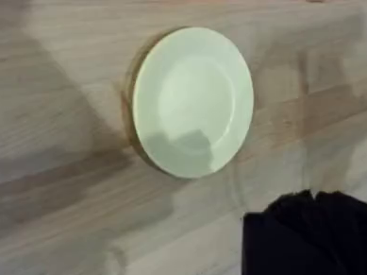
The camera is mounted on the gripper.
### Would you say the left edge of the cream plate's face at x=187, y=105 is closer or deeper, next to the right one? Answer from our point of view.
Closer

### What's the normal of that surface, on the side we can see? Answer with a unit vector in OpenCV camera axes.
[0.56, 0.16, -0.81]

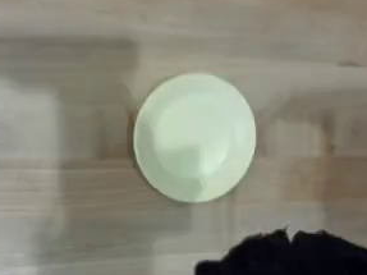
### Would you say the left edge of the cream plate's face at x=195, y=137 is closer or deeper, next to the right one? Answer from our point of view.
Closer

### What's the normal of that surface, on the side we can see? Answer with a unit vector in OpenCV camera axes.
[0.30, 0.04, -0.95]

